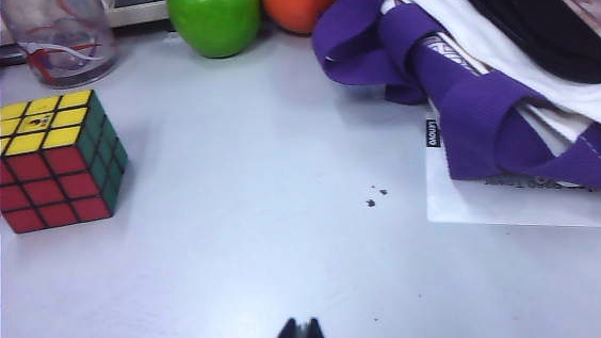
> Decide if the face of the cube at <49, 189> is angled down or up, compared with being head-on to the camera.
Down.
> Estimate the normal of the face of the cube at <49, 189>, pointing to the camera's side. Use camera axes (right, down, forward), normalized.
[0.13, 0.65, -0.75]
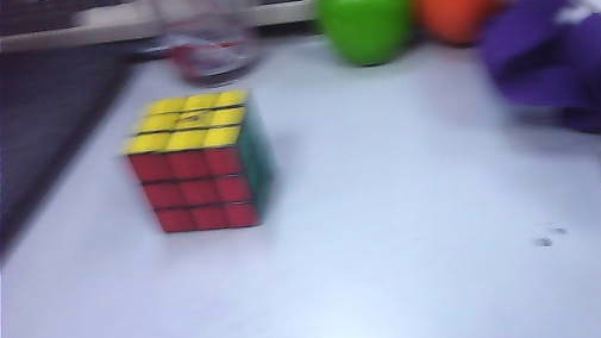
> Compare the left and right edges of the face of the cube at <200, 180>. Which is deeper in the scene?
Left.
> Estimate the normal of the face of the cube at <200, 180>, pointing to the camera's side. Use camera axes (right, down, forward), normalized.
[-0.09, 0.61, -0.79]
